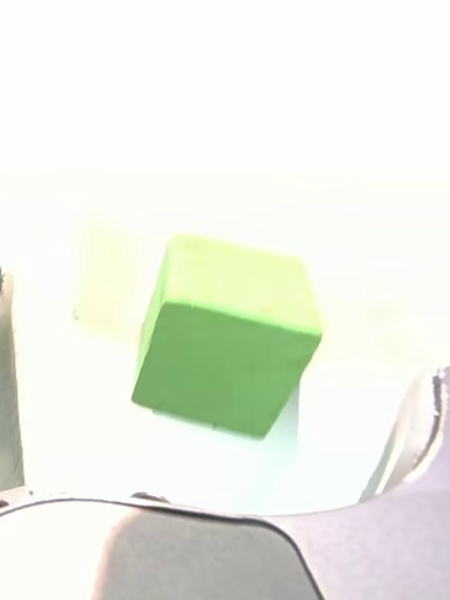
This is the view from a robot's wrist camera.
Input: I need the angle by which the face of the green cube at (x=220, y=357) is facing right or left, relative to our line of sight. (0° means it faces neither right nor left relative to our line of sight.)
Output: right by 2 deg
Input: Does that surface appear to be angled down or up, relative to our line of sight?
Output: down
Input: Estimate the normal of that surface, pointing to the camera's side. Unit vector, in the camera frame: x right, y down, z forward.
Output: [0.05, 0.54, -0.84]
